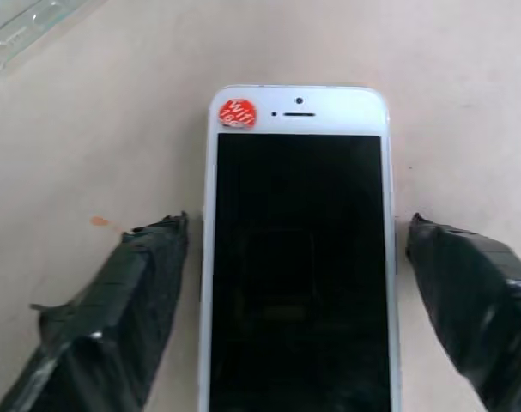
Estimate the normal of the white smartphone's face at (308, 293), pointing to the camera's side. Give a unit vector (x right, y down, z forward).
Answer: x=0.00, y=-0.20, z=-0.98
